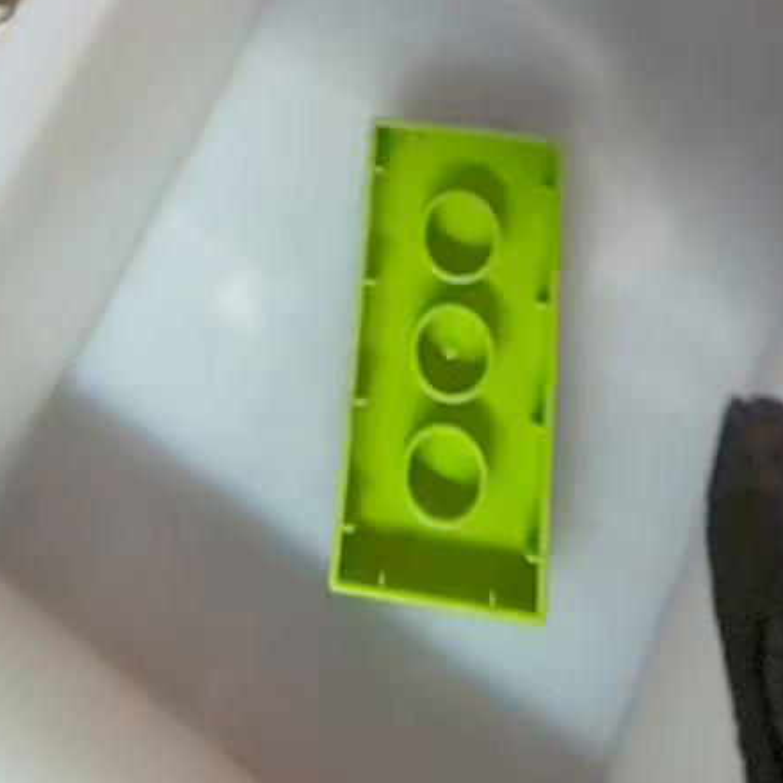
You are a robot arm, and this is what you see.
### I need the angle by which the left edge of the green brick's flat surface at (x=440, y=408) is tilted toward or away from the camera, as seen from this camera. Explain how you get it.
Normal (right, down, forward): x=-0.08, y=0.11, z=-0.99
Result: Away from the camera by 3°.

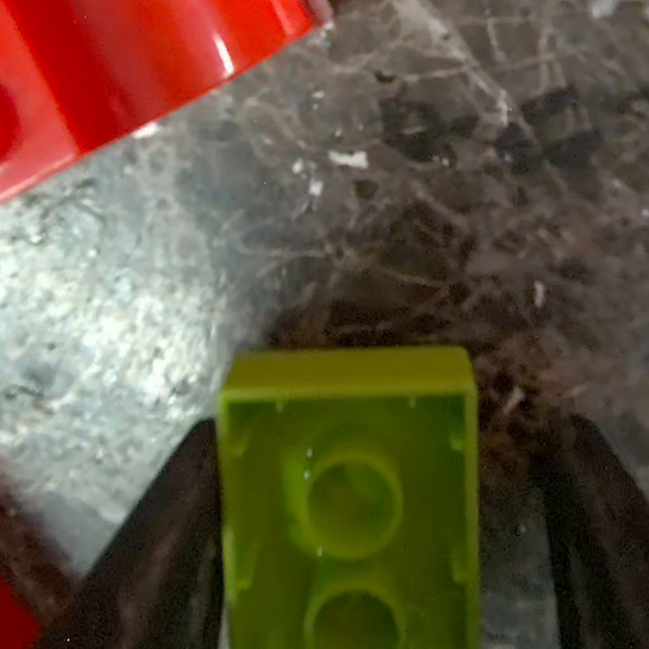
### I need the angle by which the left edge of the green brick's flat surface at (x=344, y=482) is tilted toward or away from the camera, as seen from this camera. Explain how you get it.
Normal (right, down, forward): x=-0.09, y=0.25, z=-0.96
Result: Away from the camera by 4°.

